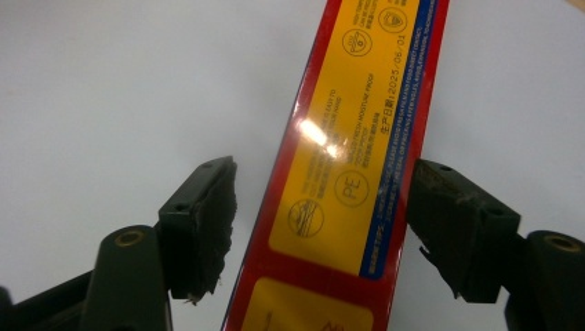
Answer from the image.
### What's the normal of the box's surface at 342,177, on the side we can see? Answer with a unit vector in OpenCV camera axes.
x=0.03, y=-0.25, z=-0.97

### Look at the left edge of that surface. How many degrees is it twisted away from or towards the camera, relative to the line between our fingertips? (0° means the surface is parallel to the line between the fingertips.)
Towards by 1°.

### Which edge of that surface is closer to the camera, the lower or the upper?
Lower.

